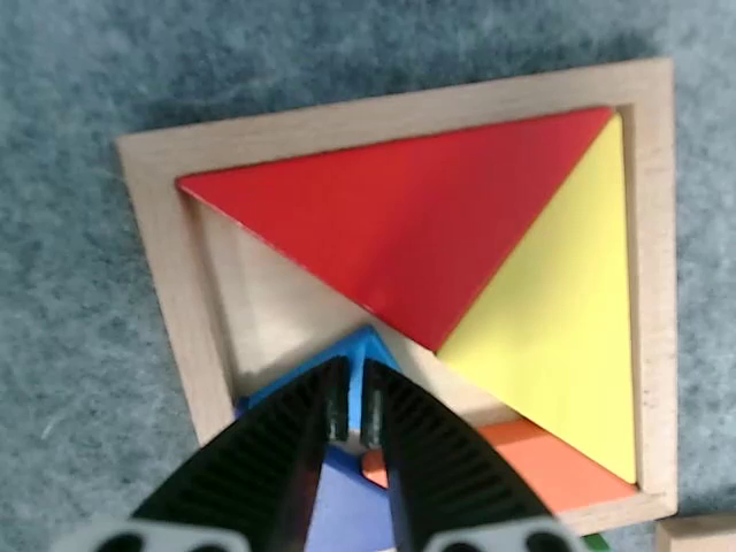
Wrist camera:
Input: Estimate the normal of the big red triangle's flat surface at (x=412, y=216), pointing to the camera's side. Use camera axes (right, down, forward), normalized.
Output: [0.08, 0.22, -0.97]
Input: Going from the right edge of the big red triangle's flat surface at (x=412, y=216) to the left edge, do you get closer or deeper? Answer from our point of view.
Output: Closer
